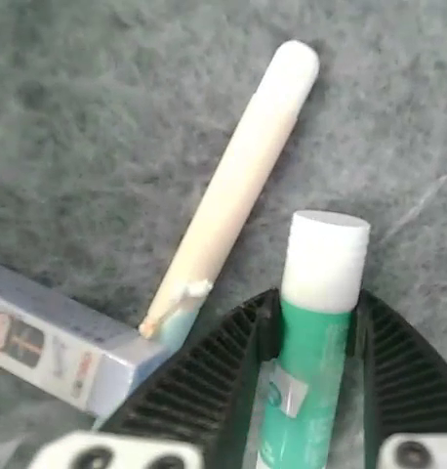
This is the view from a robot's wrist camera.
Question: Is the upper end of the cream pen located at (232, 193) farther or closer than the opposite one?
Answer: Closer

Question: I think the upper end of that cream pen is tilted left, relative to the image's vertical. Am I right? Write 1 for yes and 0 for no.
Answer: 0

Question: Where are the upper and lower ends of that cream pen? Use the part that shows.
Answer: (306, 44) and (156, 343)

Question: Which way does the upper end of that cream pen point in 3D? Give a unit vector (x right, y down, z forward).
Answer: (0.43, -0.87, -0.25)

